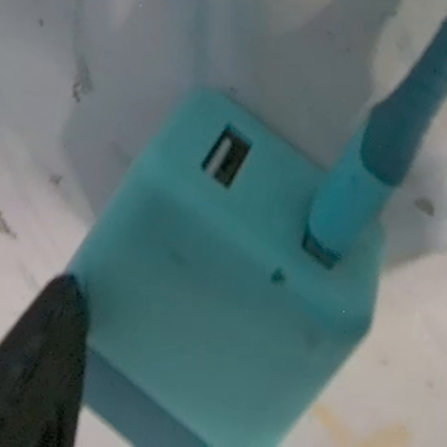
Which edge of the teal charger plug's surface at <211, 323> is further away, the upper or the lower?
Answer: Lower
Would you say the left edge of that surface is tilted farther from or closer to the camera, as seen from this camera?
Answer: Farther
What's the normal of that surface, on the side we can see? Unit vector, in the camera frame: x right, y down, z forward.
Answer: x=-0.25, y=0.47, z=-0.85
